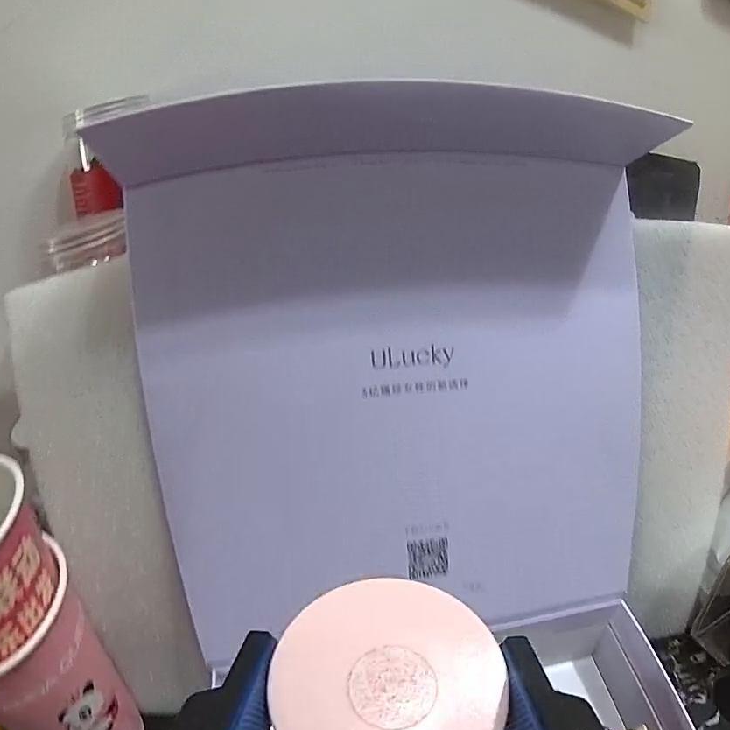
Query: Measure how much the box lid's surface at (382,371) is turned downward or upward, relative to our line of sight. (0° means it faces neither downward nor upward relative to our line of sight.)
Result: downward by 4 degrees
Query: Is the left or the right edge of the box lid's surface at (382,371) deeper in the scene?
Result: the right edge
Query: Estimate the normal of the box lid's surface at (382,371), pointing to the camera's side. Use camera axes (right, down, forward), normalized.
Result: [0.12, 0.06, -0.99]
